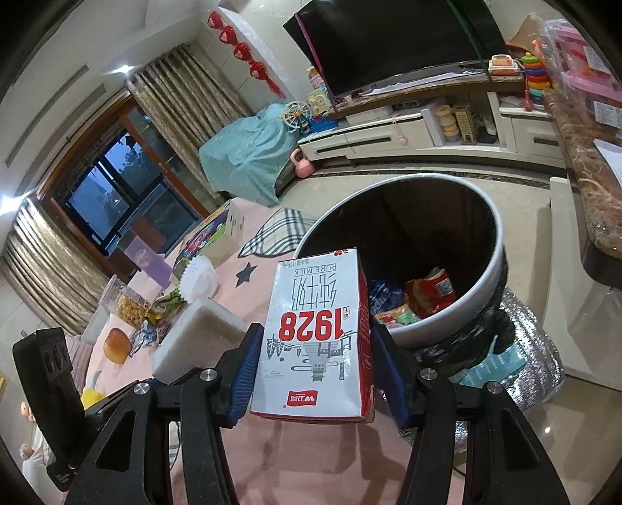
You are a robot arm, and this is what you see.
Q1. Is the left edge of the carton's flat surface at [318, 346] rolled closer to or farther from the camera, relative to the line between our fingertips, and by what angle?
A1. Farther by 18°

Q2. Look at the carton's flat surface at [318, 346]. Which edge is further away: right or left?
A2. Left

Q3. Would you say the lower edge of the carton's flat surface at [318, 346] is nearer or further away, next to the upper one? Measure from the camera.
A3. Nearer

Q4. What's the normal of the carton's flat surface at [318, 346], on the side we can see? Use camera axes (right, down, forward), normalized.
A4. (-0.33, -0.66, -0.68)

